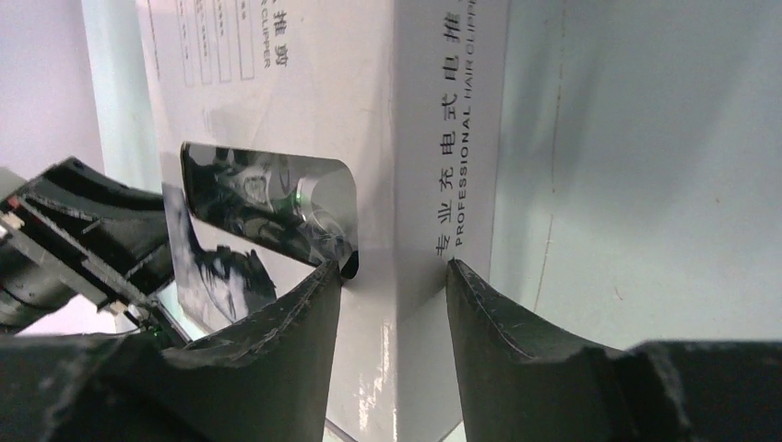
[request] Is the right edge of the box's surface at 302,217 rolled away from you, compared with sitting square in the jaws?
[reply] No
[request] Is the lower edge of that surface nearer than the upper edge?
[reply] No
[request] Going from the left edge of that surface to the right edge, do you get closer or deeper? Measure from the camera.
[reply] Closer
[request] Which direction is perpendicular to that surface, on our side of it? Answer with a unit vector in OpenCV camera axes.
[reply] [-0.67, 0.18, -0.72]
